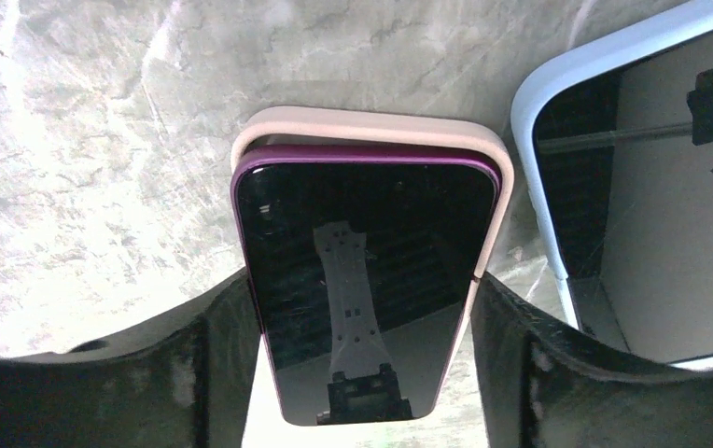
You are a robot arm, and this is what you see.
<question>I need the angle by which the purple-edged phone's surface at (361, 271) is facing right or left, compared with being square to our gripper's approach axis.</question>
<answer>right by 4°</answer>
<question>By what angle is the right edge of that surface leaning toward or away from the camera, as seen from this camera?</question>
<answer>away from the camera by 1°</answer>
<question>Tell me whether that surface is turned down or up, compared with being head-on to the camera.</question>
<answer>down</answer>
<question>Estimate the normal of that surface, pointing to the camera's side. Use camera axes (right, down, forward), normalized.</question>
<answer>[0.00, 0.63, -0.78]</answer>
